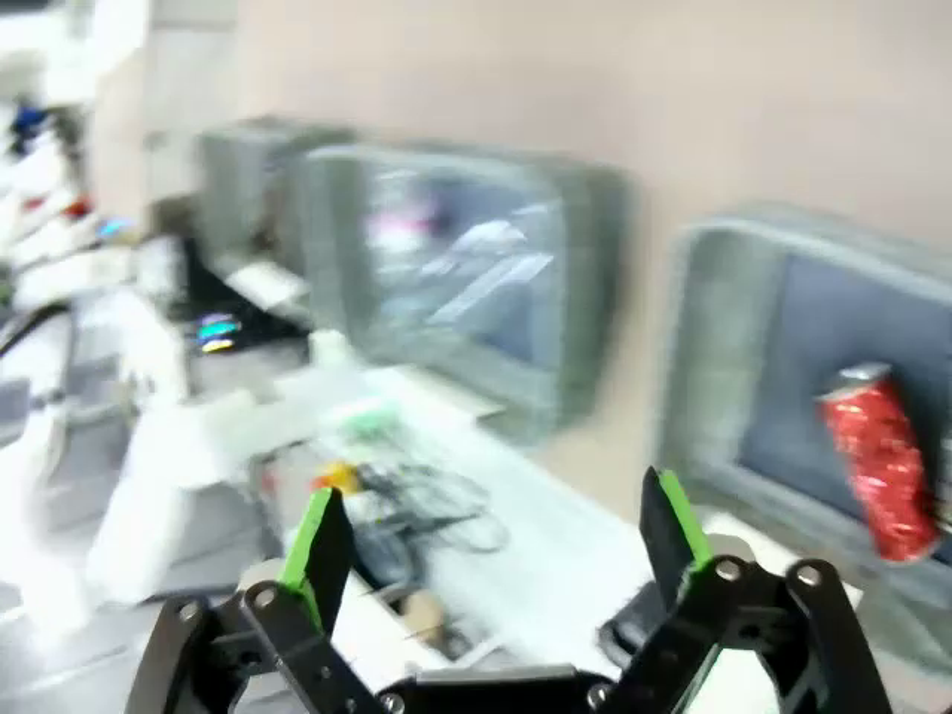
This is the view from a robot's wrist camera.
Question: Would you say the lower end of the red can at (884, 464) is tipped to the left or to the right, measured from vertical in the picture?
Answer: To the right

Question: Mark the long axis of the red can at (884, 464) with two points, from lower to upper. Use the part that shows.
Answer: (912, 562) and (847, 368)

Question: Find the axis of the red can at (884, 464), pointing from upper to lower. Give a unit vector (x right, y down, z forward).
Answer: (0.44, 0.89, -0.13)

